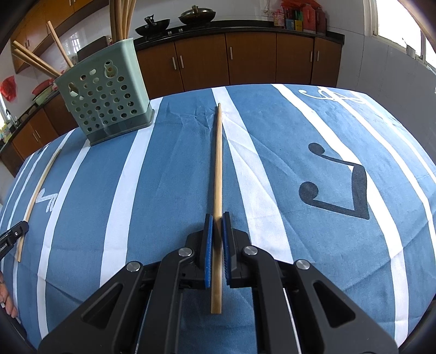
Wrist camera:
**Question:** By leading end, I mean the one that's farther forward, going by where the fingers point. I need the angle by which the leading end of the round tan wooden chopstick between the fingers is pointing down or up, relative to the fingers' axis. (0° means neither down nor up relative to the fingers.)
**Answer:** Up by 35°

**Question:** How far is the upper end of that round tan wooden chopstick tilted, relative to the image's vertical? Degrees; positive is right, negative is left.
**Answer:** 1

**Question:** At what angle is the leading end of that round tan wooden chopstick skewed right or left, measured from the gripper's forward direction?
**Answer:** Right by 1°

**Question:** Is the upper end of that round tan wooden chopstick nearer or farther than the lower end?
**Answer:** Farther

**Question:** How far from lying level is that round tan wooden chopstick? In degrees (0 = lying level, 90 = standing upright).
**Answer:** 0°

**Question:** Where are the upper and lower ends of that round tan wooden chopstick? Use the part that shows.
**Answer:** [219, 103] and [216, 313]

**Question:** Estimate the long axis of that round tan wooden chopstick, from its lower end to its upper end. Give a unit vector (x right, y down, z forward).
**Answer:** [0.01, -0.77, 0.64]

